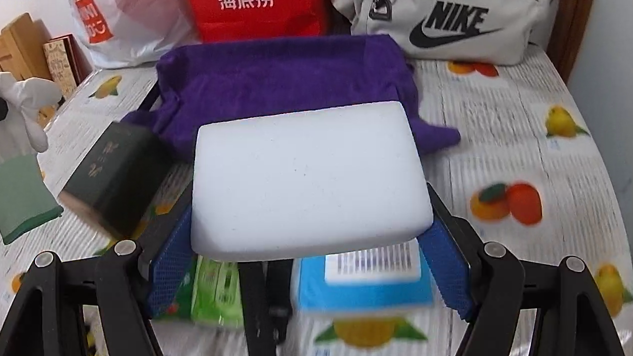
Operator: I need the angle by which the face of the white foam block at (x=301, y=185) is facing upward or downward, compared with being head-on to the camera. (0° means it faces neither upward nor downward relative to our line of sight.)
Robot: up by 17 degrees
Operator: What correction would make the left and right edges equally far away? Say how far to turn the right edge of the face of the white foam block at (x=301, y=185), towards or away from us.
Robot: turn it away from us by 4 degrees
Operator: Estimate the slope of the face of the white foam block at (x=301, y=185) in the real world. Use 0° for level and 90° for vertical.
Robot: 17 degrees
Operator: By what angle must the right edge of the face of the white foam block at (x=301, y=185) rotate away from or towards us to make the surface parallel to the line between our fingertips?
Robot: turn it away from us by 3 degrees
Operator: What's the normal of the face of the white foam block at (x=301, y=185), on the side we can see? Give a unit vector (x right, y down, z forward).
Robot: (-0.03, -0.31, -0.95)
